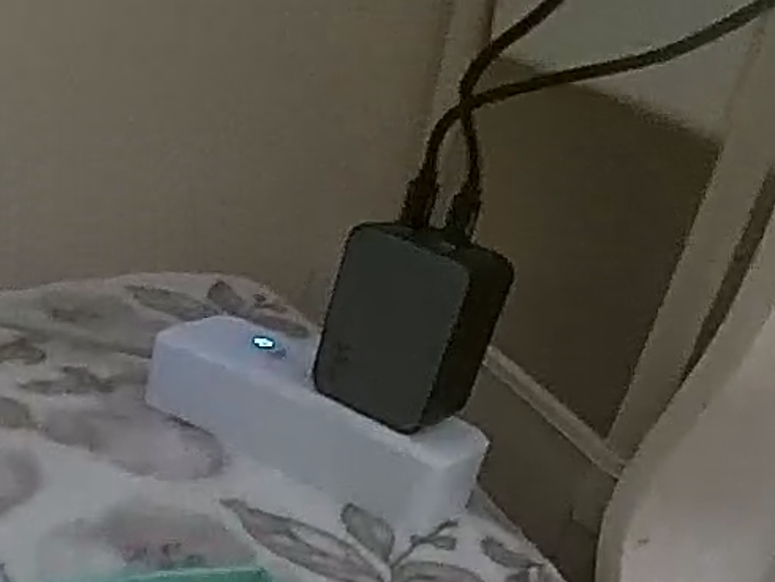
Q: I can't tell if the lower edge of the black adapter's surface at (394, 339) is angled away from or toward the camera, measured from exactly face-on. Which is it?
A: Away from the camera.
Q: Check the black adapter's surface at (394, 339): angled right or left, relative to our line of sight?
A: Left.
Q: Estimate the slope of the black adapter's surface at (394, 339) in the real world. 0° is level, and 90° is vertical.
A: 89 degrees.
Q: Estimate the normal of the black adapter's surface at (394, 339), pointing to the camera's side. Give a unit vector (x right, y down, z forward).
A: (-0.41, 0.14, -0.90)
